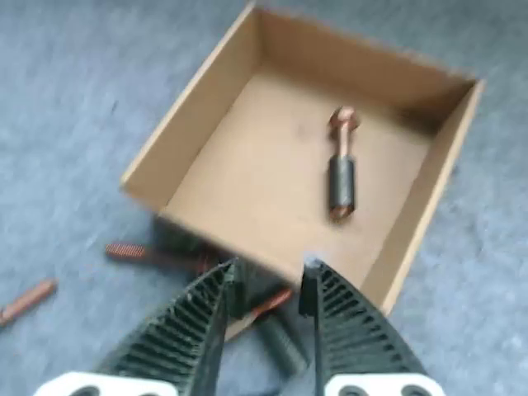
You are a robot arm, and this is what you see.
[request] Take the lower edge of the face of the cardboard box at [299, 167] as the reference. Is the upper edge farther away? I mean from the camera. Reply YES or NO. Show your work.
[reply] Normal (right, down, forward): [-0.07, -0.36, -0.93]
Result: YES
